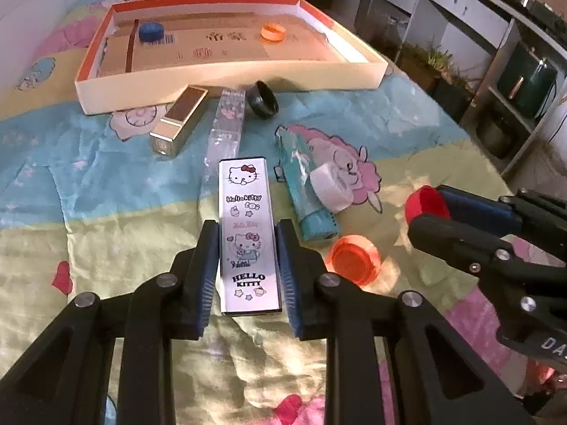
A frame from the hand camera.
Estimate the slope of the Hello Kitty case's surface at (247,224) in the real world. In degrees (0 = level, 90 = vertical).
9 degrees
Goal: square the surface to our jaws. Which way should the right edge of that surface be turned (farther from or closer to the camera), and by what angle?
turn it farther from the camera by 2 degrees
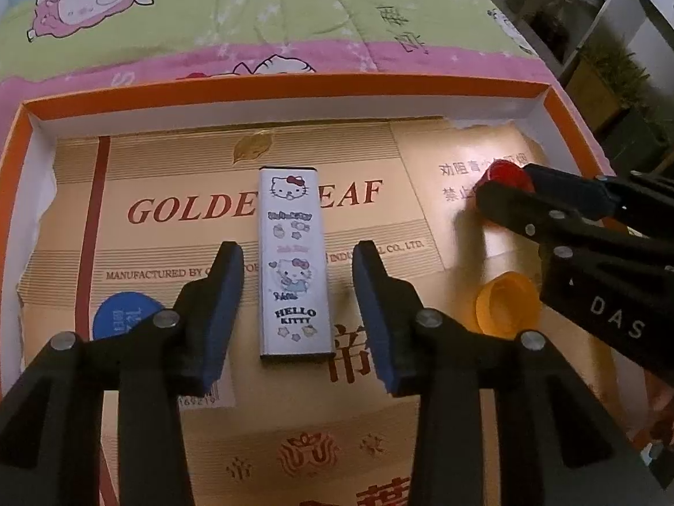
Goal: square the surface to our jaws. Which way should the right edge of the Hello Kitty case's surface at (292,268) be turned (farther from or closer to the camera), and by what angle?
turn it closer to the camera by 6 degrees
